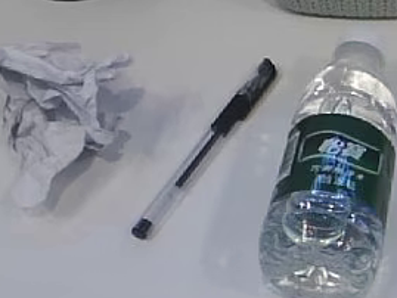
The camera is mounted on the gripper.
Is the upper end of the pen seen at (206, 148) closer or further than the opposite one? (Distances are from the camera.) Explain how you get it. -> Ends: upper (272, 61); lower (136, 237)
Axis, lower to upper (right, down, forward): [0.54, -0.73, 0.42]
Result: further
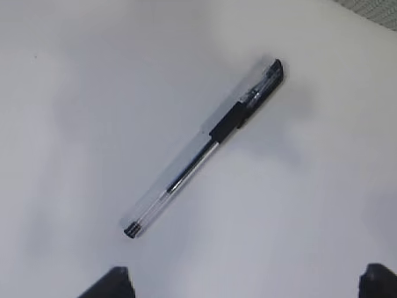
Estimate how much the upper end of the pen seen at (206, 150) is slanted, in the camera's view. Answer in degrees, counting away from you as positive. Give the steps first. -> Ends: upper (283, 64); lower (128, 236)
Axis, lower to upper (right, down, forward): [0.67, -0.74, 0.00]
Result: 1
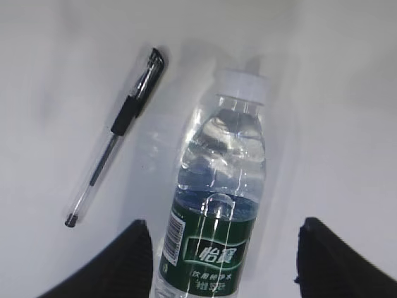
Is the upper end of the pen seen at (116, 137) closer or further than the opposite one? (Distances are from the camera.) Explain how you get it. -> Ends: upper (162, 52); lower (67, 226)
Axis, lower to upper (right, down, forward): [0.50, -0.83, -0.23]
Result: closer
